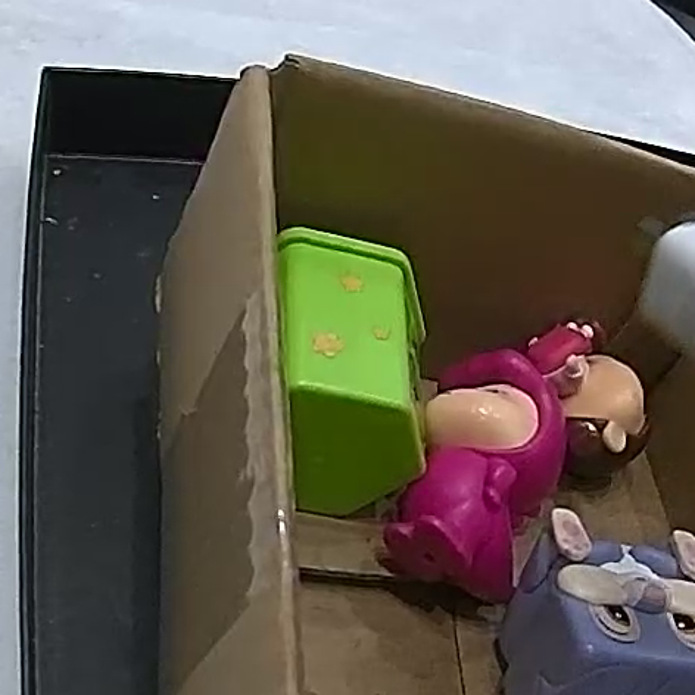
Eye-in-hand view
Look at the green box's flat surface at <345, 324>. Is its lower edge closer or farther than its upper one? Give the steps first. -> Normal (right, down, forward): [0.31, -0.62, -0.72]
Result: Closer
